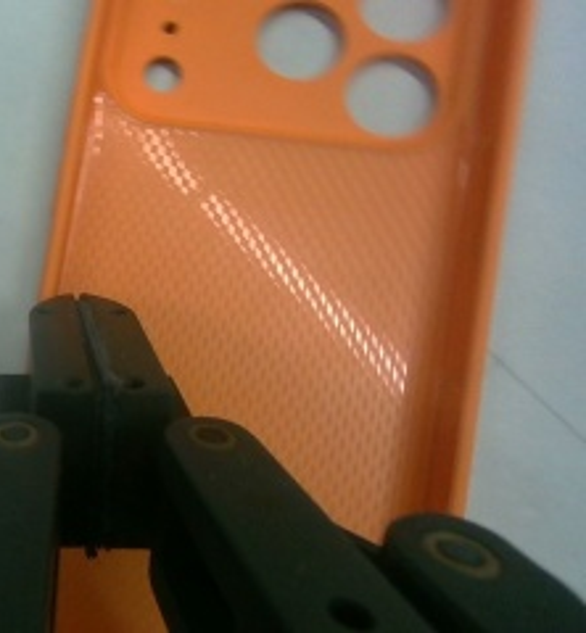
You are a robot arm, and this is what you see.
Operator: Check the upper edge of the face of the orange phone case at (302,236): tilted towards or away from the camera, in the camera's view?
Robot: Away.
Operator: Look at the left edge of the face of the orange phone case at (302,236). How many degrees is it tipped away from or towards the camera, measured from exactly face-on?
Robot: 18° towards.
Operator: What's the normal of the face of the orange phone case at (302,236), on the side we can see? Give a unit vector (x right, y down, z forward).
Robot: [0.29, -0.11, -0.95]
